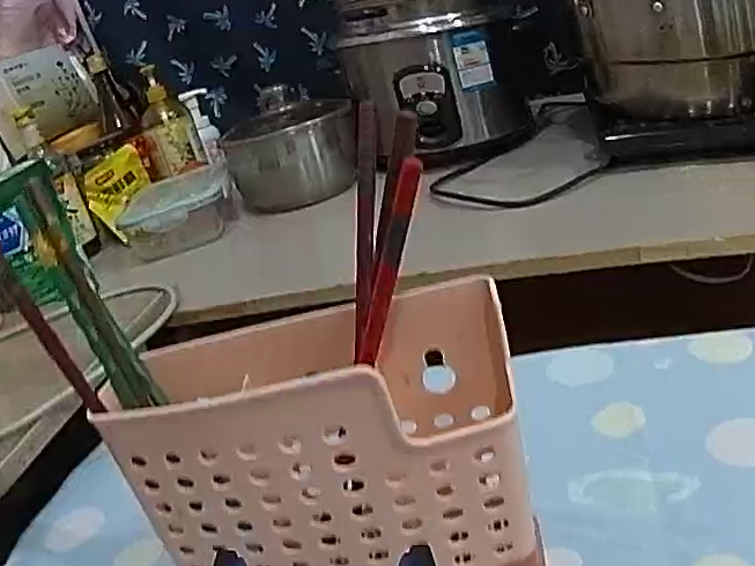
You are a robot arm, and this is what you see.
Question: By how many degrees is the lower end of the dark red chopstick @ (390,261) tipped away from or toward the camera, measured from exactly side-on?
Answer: away from the camera by 21 deg

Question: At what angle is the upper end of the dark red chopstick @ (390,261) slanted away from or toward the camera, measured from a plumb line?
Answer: toward the camera by 2 deg

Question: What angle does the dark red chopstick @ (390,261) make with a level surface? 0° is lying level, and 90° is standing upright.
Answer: 63 deg

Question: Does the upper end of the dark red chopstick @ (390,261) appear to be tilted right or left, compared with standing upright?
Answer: right

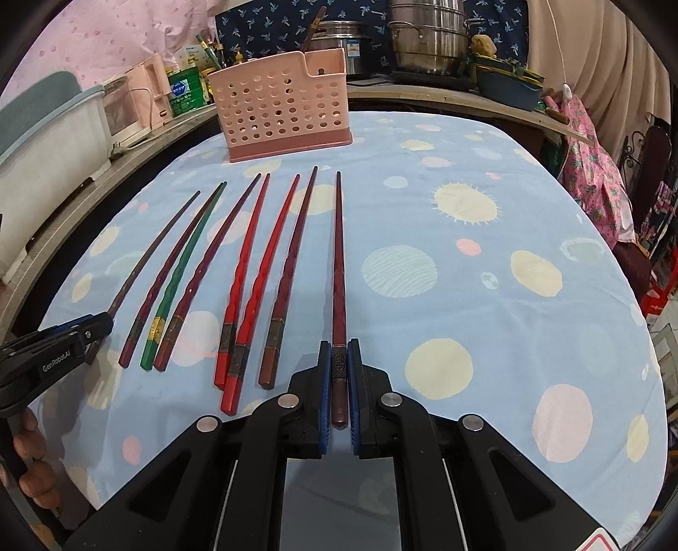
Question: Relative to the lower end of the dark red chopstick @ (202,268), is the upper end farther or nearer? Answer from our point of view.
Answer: farther

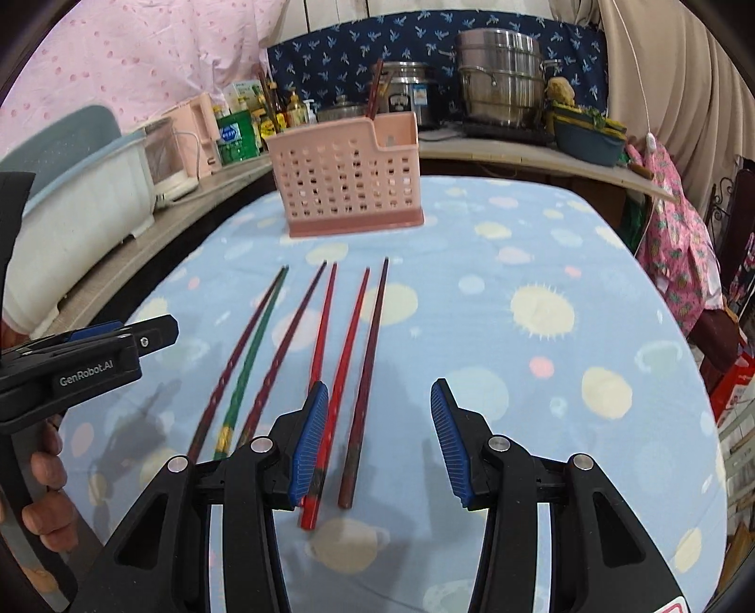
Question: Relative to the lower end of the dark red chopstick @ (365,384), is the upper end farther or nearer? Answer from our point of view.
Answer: farther

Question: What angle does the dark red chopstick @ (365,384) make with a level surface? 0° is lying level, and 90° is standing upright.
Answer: 0 deg

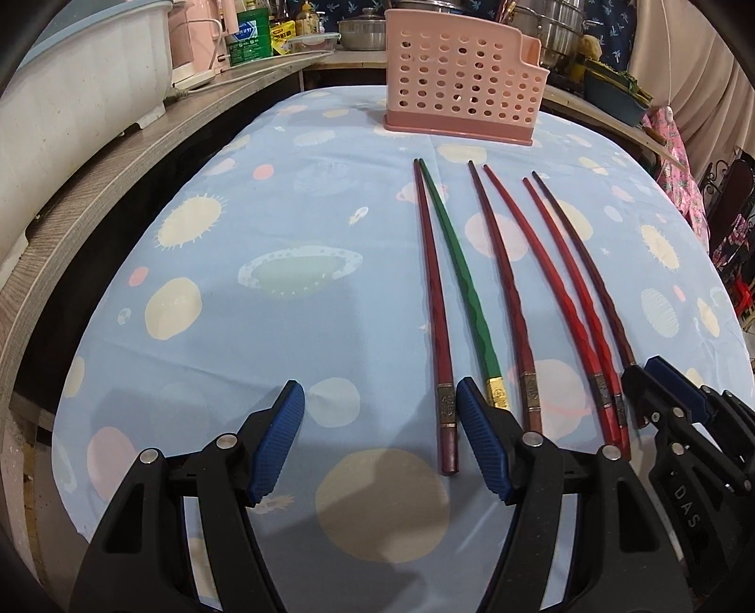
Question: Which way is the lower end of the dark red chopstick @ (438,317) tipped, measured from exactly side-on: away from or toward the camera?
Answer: toward the camera

